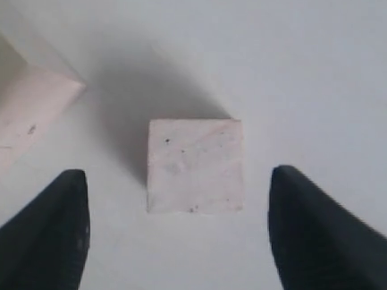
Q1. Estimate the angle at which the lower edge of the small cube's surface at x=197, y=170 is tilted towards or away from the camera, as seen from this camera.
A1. Away by 5 degrees

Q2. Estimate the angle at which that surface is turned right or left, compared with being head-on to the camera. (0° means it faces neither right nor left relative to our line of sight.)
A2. 0 degrees

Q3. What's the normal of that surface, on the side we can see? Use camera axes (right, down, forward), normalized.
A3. [-0.01, 0.04, -1.00]

